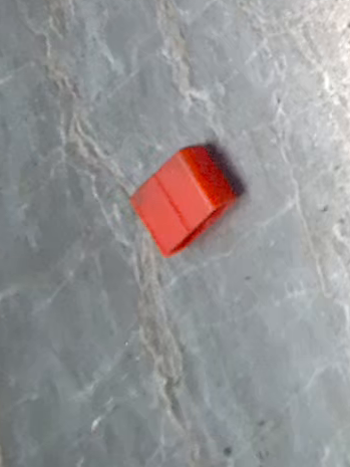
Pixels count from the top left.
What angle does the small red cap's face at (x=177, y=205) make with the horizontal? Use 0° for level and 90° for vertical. 1°
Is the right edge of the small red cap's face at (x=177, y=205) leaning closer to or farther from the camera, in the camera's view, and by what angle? closer to the camera by 36°
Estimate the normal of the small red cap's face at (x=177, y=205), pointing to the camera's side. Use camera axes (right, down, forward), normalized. x=-0.58, y=0.17, z=-0.80
